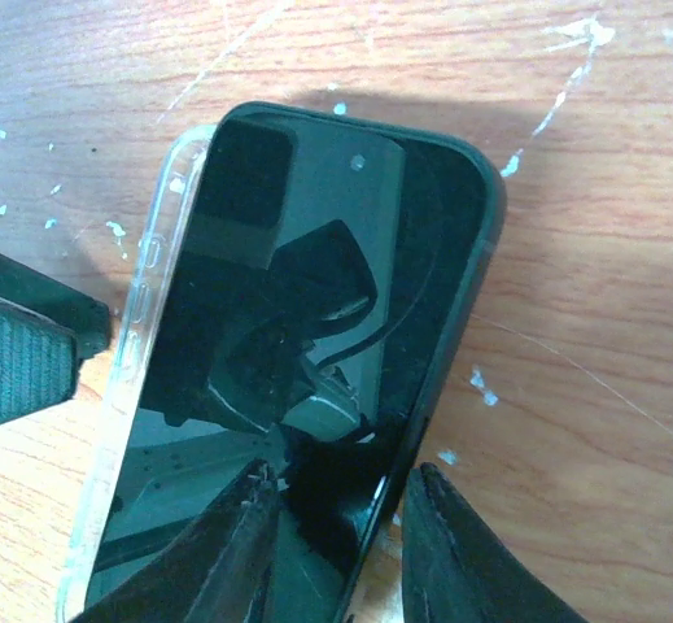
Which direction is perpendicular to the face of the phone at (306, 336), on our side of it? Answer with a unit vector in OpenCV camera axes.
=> [-0.47, -0.02, -0.88]
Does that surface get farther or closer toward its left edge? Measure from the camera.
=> Farther.
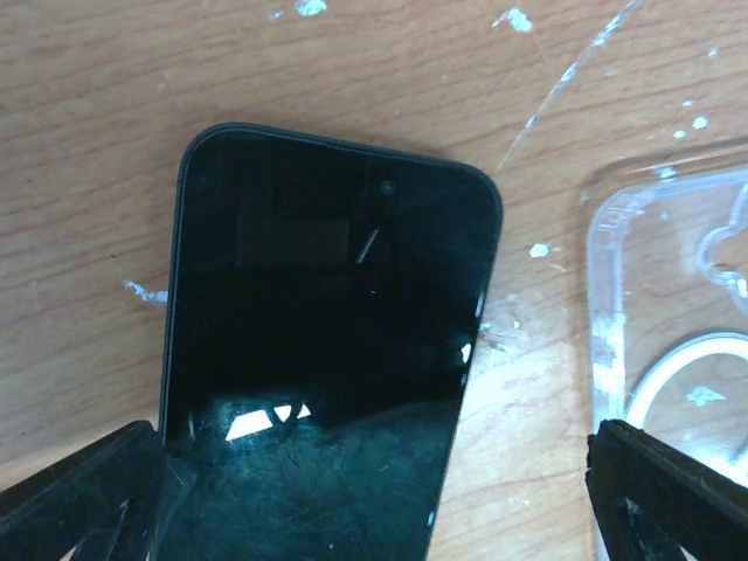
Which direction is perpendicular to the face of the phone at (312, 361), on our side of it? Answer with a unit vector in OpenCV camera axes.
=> [0.18, 0.21, -0.96]
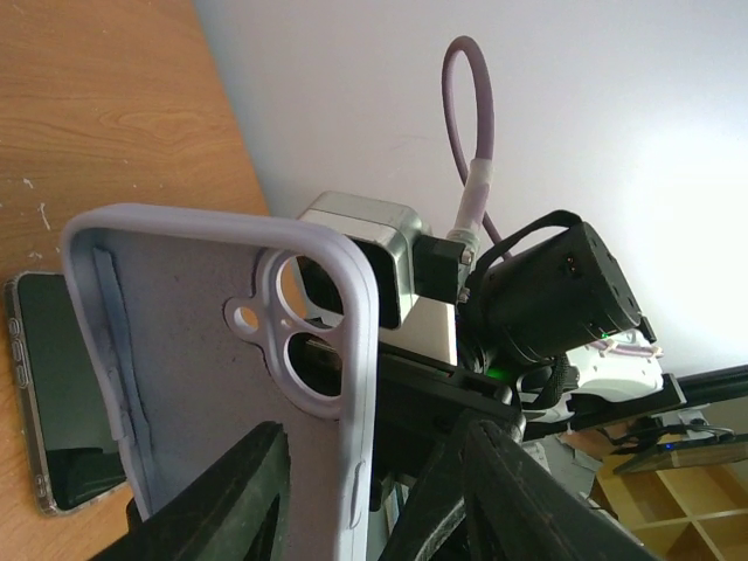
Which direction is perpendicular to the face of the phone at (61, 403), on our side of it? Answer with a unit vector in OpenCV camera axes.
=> [0.95, -0.25, -0.20]
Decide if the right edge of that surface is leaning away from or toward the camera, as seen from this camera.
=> Away.
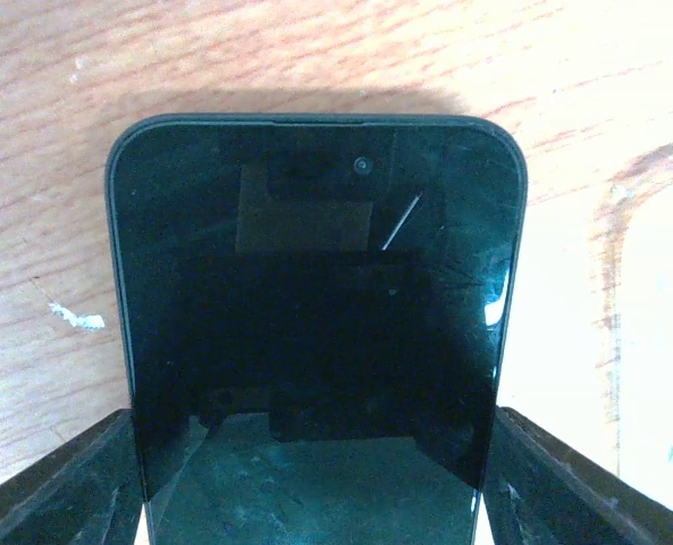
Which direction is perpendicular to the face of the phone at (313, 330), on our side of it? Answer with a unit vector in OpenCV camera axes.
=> [0.10, 0.23, -0.97]
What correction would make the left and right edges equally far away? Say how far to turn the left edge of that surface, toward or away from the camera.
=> Turn it away from the camera by 3 degrees.
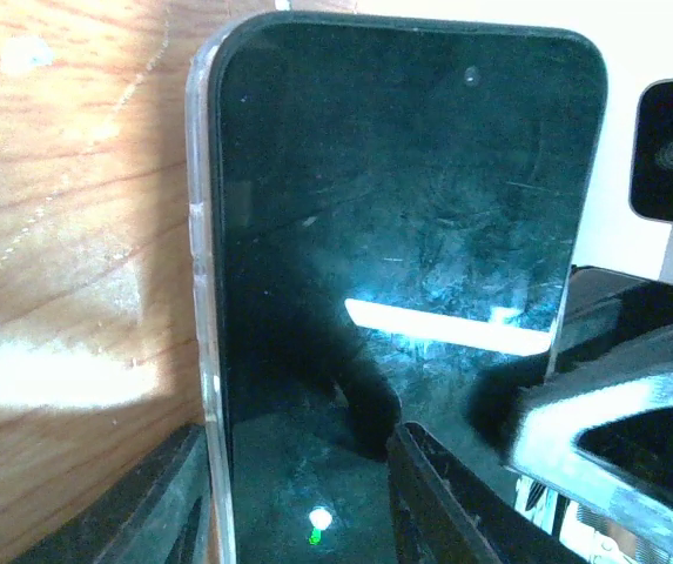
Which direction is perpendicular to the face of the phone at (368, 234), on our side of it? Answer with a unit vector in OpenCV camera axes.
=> [0.41, 0.30, -0.86]
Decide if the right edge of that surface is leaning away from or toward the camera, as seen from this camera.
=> Away.
